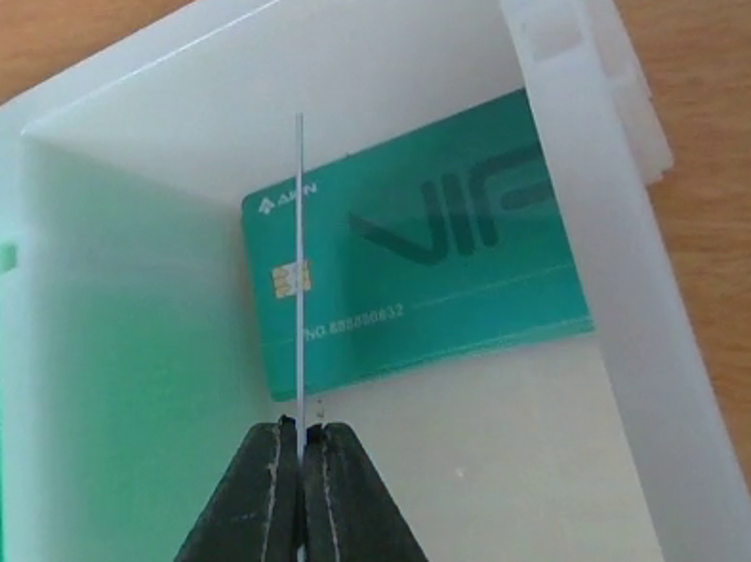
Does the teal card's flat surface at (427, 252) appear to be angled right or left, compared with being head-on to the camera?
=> Left
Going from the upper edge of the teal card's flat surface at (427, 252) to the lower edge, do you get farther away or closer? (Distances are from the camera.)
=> Closer
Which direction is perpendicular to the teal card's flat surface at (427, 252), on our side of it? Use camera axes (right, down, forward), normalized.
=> [-0.44, -0.11, -0.89]
